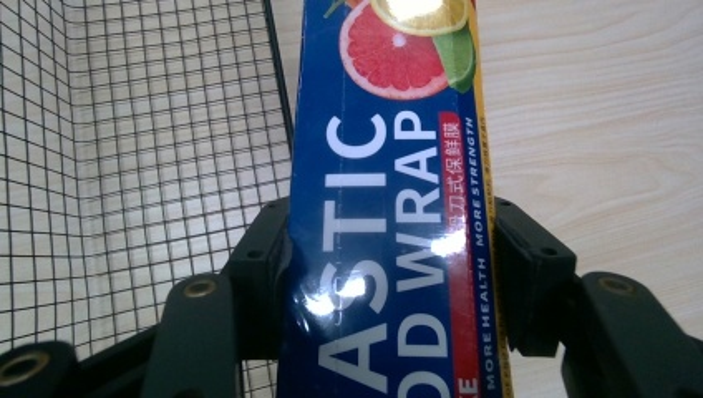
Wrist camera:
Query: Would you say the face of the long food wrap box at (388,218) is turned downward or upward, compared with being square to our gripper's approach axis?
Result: up
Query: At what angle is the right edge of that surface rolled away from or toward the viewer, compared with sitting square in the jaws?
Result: toward by 3°
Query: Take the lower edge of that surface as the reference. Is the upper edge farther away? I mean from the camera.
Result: yep
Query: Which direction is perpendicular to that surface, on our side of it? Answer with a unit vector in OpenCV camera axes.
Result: (-0.06, -0.30, -0.95)
